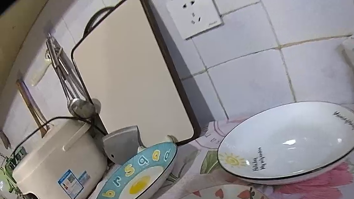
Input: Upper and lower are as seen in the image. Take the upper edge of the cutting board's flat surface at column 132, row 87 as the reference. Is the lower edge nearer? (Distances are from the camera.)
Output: no
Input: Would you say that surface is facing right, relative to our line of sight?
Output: no
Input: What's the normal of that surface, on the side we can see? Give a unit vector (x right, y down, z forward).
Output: [-0.53, 0.28, -0.80]
